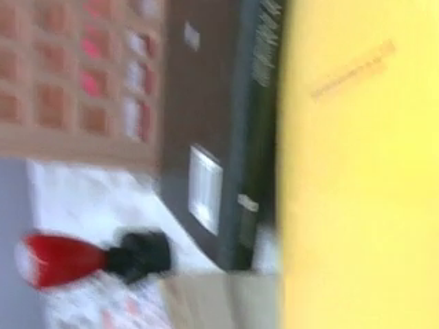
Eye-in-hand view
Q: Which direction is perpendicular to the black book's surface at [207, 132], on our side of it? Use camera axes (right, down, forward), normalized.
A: [-0.96, -0.10, -0.27]
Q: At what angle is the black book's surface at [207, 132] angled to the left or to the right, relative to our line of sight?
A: left by 75 degrees
